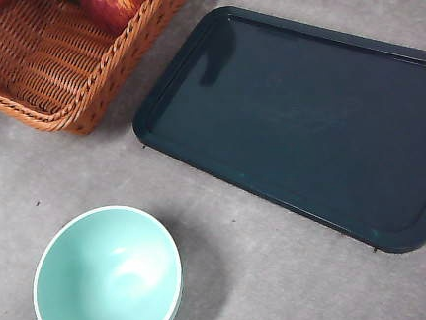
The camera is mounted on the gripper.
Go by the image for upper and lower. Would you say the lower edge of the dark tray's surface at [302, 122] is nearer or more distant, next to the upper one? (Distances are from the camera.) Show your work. Normal (right, down, forward): [-0.19, -0.50, -0.85]
Result: Nearer
